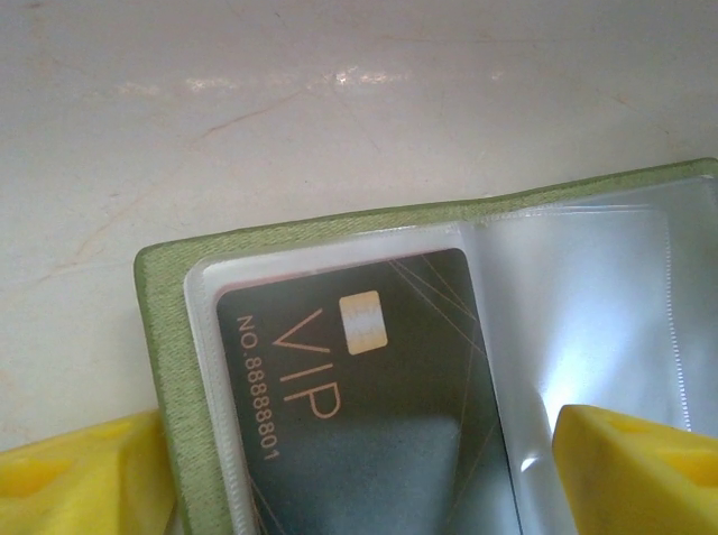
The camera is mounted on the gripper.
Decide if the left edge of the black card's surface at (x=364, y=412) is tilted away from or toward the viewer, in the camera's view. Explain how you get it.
Normal (right, down, forward): (0.37, -0.12, -0.92)
Result: Toward the viewer

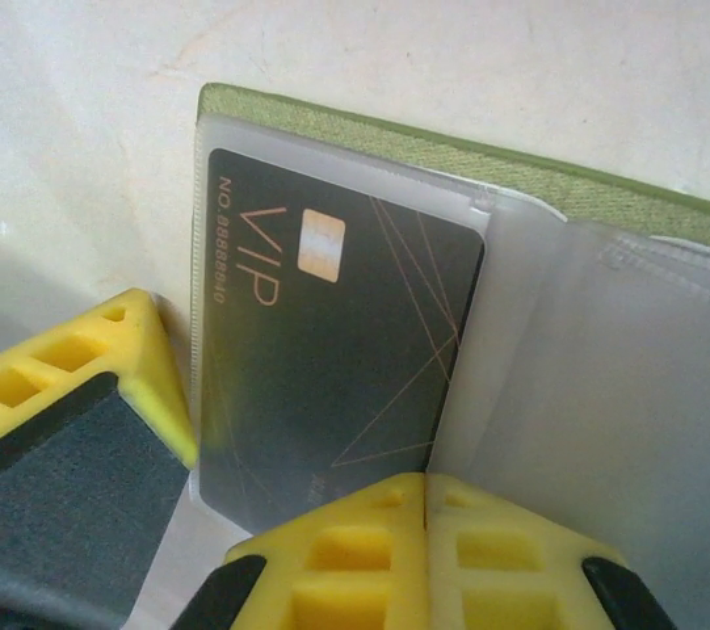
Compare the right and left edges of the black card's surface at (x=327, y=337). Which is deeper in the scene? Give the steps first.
Normal (right, down, forward): (-0.51, 0.30, -0.81)
Result: The left edge

